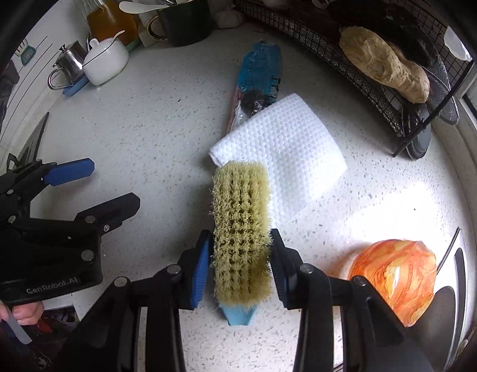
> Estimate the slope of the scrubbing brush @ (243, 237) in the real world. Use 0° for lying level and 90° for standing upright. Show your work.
Ends: upper (243, 161); lower (243, 312)
Axis, lower to upper (right, down, forward): x=0.00, y=-0.96, z=0.28
Up: x=-0.10, y=-0.31, z=-0.95
Result: 2 degrees
